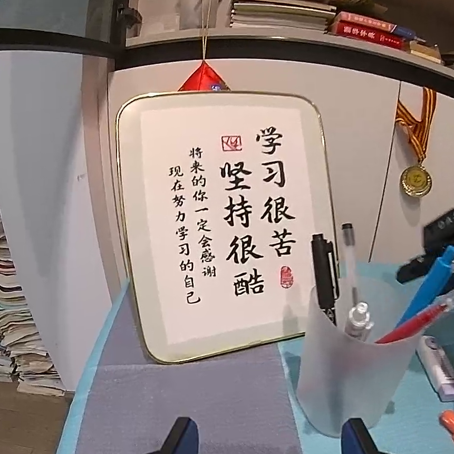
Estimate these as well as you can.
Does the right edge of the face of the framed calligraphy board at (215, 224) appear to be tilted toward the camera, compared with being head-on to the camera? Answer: no
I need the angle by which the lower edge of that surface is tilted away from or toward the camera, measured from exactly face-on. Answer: 6° toward
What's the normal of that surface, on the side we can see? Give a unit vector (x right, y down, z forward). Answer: (0.24, -0.10, -0.97)
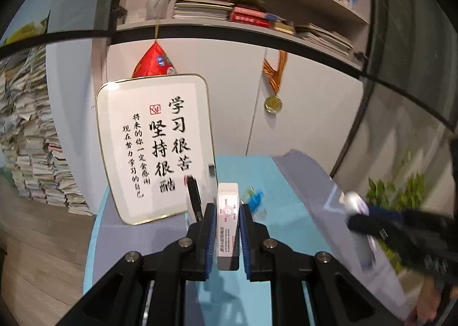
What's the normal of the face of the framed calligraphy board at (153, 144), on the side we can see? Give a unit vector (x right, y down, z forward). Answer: (0.48, 0.17, -0.86)
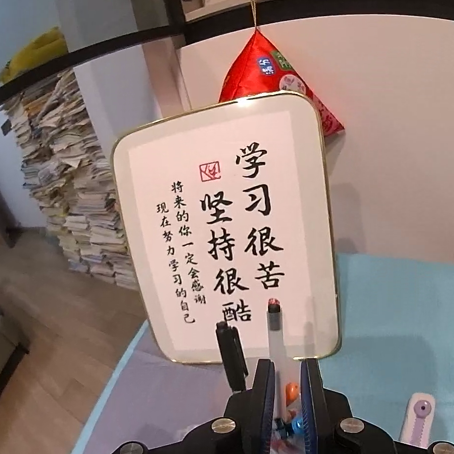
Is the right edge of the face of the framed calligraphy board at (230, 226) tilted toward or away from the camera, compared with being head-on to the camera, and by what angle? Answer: 15° toward
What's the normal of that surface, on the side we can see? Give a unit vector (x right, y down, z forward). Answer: (-0.27, 0.18, -0.95)
